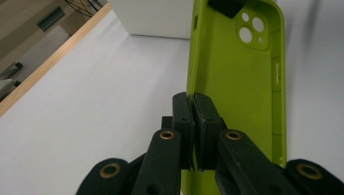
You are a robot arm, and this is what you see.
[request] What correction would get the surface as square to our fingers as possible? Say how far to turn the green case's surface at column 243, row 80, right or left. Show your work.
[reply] Normal (right, down, forward): (0.23, -0.11, -0.97)
Fingers: (0.00, -0.30, 0.95)
Result: turn it left by 15 degrees
